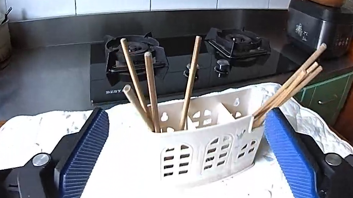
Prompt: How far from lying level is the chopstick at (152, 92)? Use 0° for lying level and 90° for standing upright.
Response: 79 degrees.

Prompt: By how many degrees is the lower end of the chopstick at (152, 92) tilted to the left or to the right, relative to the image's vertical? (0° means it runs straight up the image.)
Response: 6 degrees right.

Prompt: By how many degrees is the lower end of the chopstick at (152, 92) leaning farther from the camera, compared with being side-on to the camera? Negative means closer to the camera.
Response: 43

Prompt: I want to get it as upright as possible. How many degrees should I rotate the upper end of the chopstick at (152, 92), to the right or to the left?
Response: Turn it 4 degrees right.

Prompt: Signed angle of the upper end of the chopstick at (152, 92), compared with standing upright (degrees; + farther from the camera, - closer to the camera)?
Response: -10

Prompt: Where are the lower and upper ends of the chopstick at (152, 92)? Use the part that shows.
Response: (157, 132) and (148, 51)

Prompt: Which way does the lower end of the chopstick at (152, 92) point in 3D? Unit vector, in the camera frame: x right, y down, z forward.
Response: x=0.02, y=0.72, z=0.69

